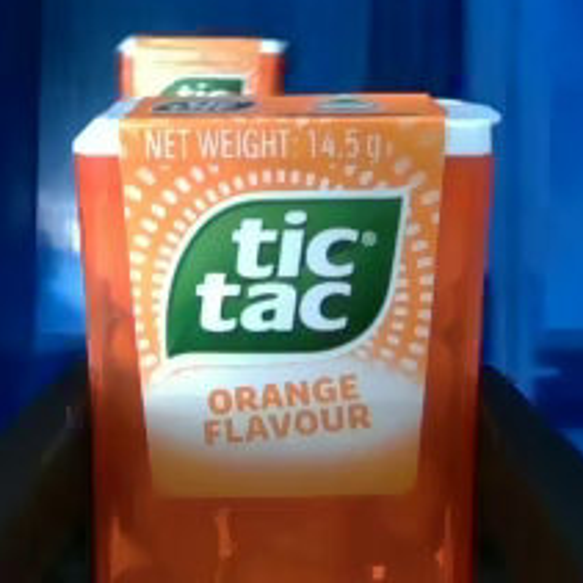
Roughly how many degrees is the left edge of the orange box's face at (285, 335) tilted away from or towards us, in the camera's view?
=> Towards by 2°.
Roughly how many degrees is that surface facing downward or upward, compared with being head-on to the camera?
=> Down by 17°.
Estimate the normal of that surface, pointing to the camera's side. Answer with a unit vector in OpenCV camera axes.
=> (0.04, 0.25, -0.97)
